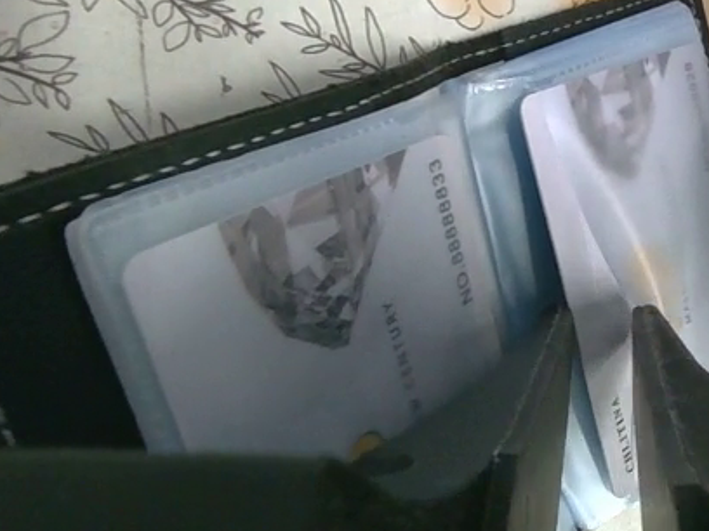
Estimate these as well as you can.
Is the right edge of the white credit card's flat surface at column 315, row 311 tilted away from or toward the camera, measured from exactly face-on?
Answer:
away from the camera
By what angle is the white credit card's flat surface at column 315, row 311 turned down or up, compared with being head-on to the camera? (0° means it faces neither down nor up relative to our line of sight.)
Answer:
down by 11 deg
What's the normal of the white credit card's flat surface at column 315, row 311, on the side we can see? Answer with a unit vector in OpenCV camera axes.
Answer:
(0.47, 0.13, -0.87)
